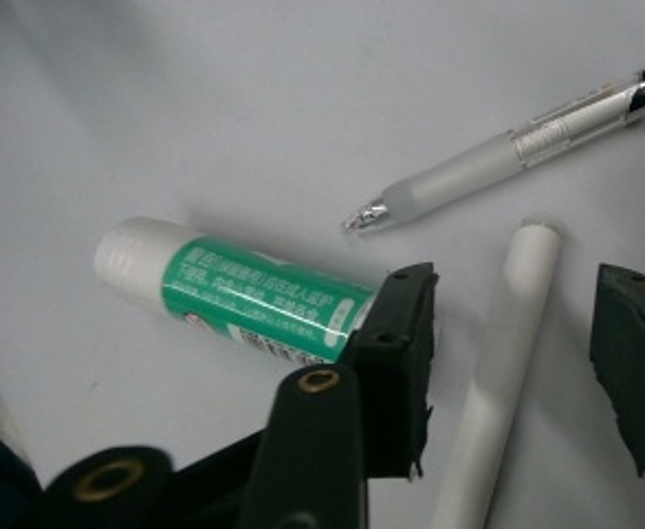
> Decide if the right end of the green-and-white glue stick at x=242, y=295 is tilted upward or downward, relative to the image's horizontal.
Down.
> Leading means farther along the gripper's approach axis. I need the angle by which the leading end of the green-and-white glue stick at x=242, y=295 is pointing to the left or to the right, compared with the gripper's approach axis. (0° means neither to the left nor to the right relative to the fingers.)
71 degrees left.
